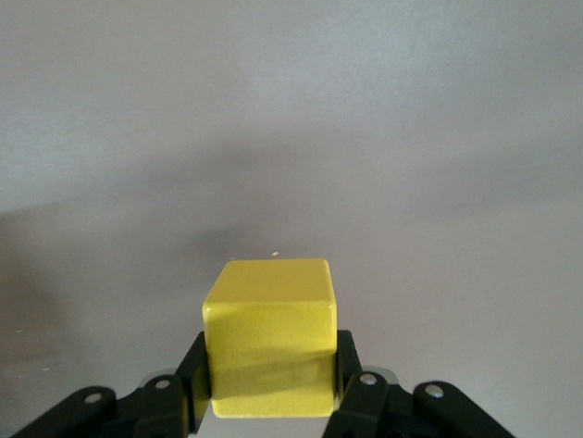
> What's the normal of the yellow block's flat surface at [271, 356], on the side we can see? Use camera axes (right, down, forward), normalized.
x=-0.03, y=0.20, z=-0.98
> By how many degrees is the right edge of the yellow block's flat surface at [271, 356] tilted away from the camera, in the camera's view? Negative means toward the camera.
-5
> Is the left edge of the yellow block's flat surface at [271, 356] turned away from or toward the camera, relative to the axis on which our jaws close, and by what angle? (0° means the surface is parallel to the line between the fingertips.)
1° away
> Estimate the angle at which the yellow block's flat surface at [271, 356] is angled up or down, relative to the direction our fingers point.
5° down
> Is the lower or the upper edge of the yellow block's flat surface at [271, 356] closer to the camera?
upper
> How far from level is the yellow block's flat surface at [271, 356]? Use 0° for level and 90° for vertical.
7°
